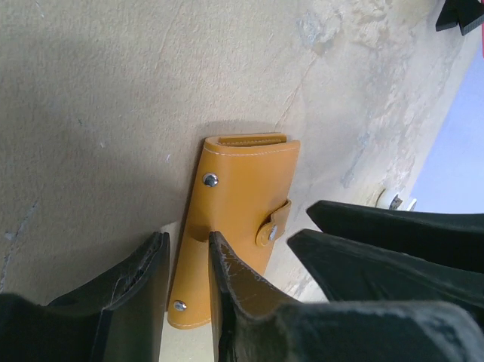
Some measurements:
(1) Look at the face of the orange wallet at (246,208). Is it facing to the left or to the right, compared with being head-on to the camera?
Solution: To the right
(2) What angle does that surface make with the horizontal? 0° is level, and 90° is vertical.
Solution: 2°
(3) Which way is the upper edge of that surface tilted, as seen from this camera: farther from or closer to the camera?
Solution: Closer to the camera
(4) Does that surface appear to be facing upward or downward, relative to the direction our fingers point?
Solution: Upward
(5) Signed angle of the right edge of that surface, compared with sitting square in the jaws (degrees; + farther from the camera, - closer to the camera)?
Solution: 41
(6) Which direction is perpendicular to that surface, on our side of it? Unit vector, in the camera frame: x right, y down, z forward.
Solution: x=0.73, y=0.38, z=-0.57
